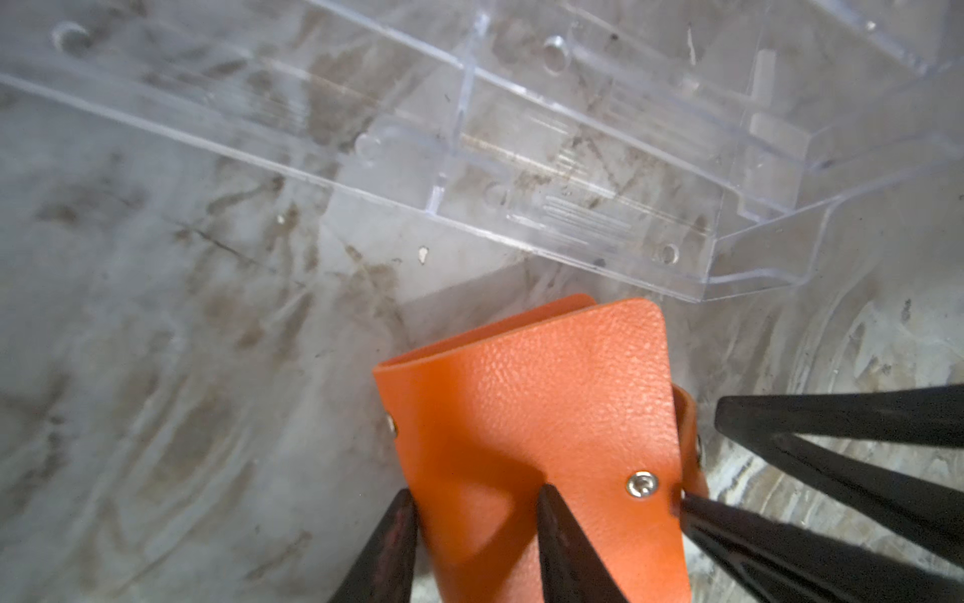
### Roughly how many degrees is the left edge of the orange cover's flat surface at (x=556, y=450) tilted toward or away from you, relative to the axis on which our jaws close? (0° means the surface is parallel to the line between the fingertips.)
Toward by 8°

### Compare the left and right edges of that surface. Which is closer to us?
Left

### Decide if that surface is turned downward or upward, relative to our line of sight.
Down

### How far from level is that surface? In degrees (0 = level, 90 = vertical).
8°

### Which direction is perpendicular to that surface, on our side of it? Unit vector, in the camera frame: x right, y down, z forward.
(0.17, 0.12, -0.98)

